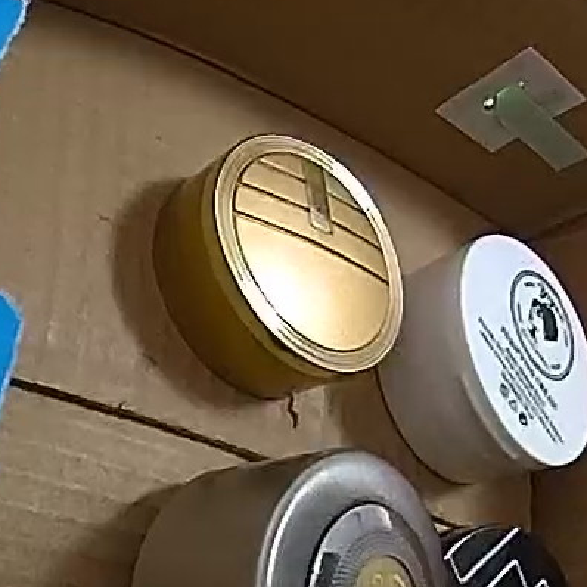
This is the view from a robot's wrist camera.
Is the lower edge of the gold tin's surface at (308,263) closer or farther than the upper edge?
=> Closer
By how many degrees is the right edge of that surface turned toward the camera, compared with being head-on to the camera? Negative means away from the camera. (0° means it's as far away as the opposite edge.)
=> -42
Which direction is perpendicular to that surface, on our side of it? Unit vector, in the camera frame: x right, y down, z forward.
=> (0.61, -0.32, -0.72)
